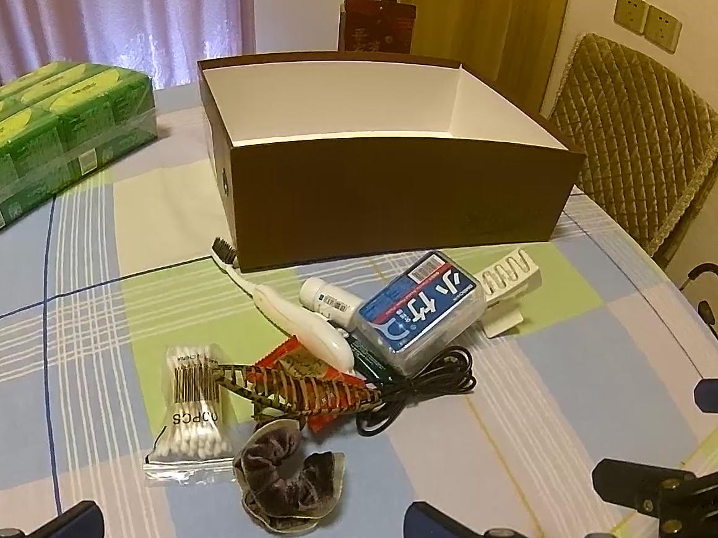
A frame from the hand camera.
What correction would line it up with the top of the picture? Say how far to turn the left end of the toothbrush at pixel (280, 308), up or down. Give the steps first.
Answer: Ends: left (205, 252); right (355, 367)
Result: turn it down by 38°
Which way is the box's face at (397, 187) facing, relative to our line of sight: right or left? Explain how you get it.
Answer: Normal (right, down, forward): (0.32, 0.67, -0.67)
Result: right
